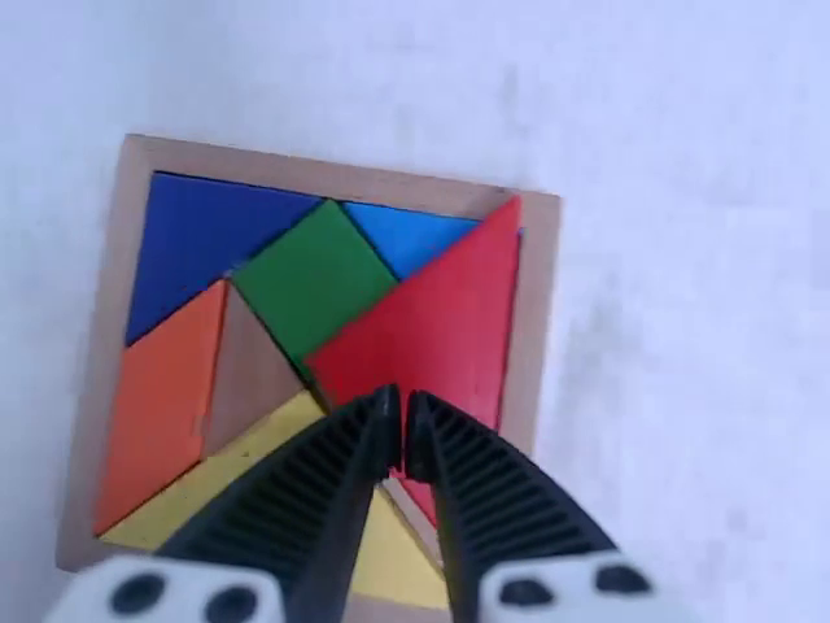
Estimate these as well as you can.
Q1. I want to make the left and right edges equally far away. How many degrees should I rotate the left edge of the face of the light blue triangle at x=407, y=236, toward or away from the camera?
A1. Turn it 4 degrees toward the camera

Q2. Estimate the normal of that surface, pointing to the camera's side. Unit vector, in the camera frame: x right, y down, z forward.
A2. x=-0.05, y=-0.07, z=-1.00

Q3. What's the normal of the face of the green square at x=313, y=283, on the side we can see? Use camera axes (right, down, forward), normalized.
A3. x=-0.06, y=-0.05, z=-1.00

